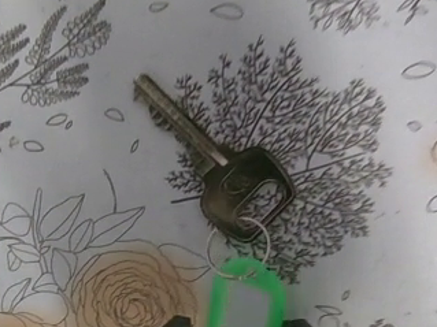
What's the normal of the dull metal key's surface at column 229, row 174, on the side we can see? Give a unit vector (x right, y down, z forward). [-0.10, 0.06, -0.99]
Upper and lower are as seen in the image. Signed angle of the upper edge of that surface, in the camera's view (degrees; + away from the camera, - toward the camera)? -5
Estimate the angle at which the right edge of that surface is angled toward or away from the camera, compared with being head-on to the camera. 4 deg toward.
